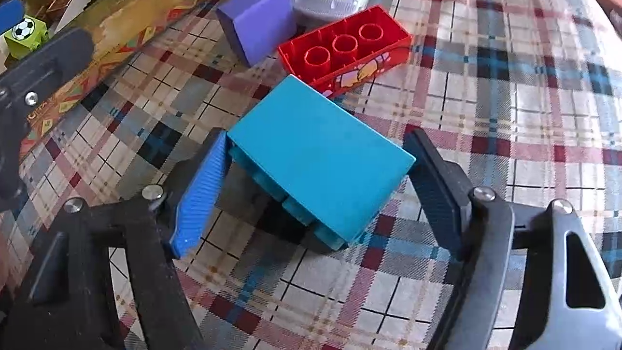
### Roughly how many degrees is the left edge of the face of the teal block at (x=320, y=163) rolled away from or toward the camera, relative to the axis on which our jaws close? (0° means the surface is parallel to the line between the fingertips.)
6° away

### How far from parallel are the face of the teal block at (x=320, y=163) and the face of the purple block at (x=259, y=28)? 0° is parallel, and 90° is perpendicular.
89°

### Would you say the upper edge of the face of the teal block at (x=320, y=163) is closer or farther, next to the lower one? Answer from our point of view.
Farther

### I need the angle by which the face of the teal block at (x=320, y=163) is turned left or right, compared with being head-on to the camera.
6° left

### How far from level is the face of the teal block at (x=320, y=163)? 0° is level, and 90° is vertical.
2°

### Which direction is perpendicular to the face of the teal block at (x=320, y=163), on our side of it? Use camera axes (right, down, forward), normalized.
[-0.12, -0.29, -0.95]

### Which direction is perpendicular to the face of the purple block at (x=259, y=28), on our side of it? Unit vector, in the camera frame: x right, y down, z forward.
[0.67, 0.67, -0.32]

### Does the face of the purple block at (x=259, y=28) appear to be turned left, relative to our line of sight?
No

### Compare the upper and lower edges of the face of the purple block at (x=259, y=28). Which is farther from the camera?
Lower

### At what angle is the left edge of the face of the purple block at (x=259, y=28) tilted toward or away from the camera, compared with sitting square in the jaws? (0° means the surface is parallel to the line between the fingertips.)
43° toward

